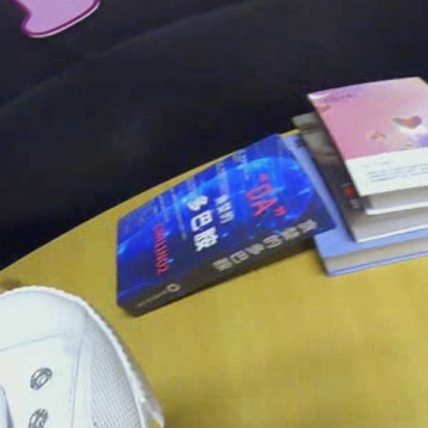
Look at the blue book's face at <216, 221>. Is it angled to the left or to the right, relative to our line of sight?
Left.

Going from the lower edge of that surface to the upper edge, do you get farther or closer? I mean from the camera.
Farther.

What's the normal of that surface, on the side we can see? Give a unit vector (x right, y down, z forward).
(-0.55, -0.60, -0.58)

